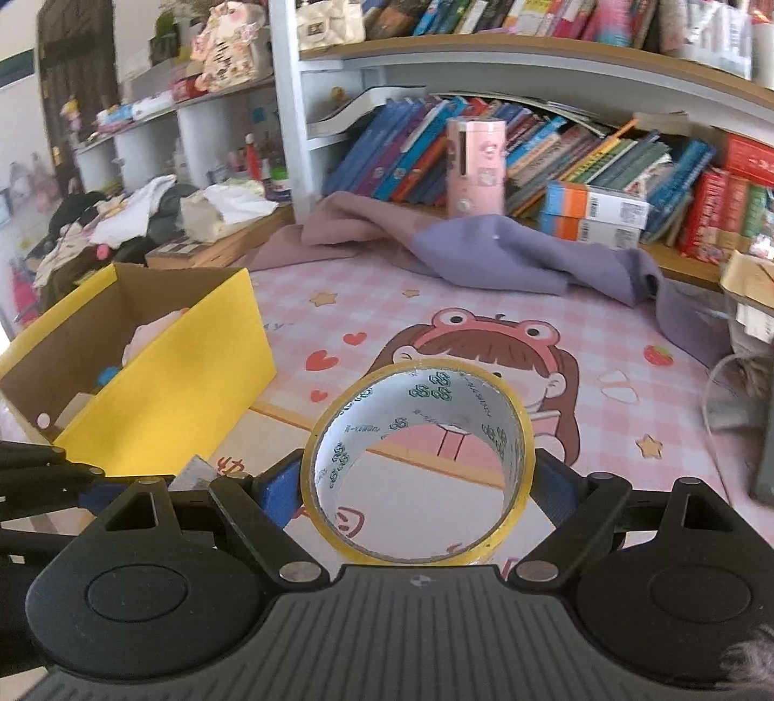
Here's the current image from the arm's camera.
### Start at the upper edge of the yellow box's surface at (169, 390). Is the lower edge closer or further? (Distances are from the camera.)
Further.

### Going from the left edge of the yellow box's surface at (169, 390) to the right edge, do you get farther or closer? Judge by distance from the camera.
Farther.

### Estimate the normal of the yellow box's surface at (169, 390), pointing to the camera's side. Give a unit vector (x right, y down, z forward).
[0.93, 0.16, -0.34]

